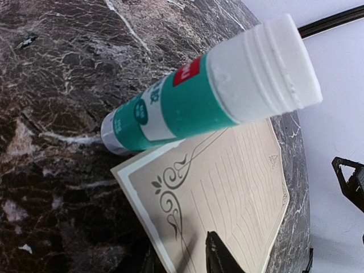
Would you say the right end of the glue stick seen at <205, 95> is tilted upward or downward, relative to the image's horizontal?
upward
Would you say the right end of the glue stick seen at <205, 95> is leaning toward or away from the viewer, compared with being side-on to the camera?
toward the viewer
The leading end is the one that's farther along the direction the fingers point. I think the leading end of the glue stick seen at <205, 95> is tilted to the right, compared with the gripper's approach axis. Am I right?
no
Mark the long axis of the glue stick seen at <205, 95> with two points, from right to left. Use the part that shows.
<309, 56> and <102, 141>
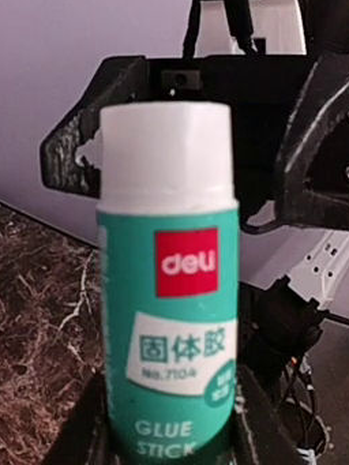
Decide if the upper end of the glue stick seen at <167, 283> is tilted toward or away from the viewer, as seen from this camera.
toward the viewer
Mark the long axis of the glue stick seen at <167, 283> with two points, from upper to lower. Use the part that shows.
<167, 102> and <167, 464>
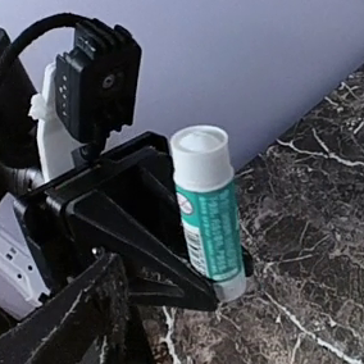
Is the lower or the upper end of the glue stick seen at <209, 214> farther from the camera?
the lower end
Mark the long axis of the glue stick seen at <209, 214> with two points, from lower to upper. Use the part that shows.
<227, 302> and <194, 126>
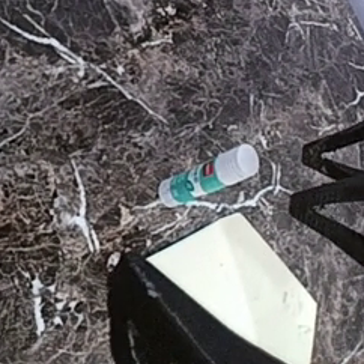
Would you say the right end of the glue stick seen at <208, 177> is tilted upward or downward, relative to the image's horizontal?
upward
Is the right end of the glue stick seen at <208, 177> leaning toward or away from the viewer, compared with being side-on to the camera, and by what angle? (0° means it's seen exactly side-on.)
toward the viewer by 41°
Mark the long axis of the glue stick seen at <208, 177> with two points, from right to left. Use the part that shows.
<257, 155> and <159, 197>
